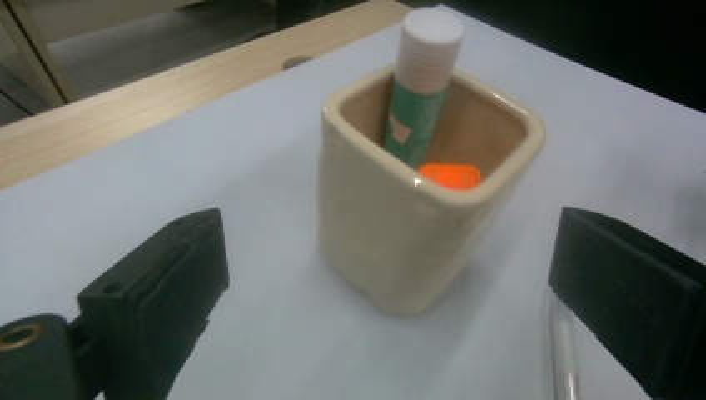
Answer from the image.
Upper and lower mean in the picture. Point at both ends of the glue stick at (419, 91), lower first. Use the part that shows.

(400, 164) and (440, 9)

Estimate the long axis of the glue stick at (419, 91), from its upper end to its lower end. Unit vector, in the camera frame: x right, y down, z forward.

[-0.06, 0.55, 0.83]

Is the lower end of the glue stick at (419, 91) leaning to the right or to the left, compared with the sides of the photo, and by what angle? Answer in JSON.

{"direction": "left", "degrees": 15}

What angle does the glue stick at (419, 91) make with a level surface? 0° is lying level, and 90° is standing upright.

83 degrees.

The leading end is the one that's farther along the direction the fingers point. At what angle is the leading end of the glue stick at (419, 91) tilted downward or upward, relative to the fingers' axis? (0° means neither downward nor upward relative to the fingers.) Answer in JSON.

{"direction": "down", "degrees": 51}

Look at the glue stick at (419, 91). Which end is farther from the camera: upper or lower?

Lower.

